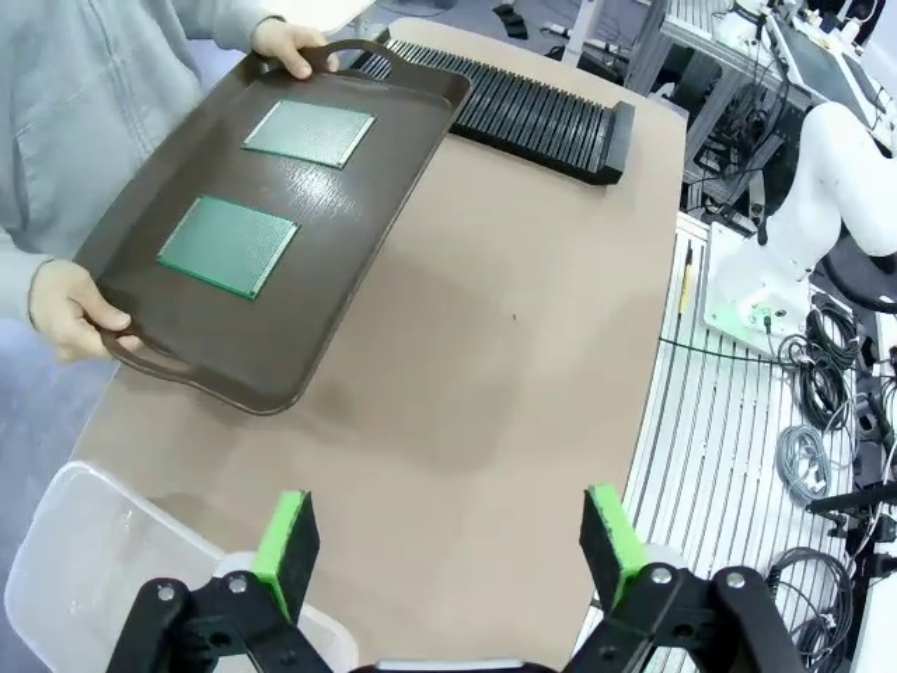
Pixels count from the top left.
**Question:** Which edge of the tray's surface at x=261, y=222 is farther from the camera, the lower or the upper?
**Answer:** The upper edge

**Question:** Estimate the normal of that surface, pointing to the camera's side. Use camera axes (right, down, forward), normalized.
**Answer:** [0.01, -0.42, -0.91]

